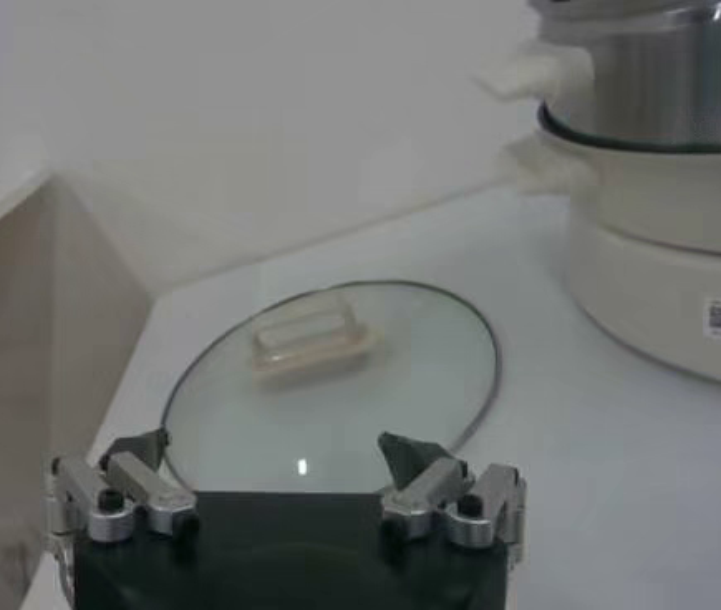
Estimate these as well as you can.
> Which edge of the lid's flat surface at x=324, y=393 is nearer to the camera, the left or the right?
the right edge
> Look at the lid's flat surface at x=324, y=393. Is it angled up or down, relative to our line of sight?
up
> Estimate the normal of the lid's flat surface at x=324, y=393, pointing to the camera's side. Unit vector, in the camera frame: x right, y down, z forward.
[-0.25, -0.81, -0.53]
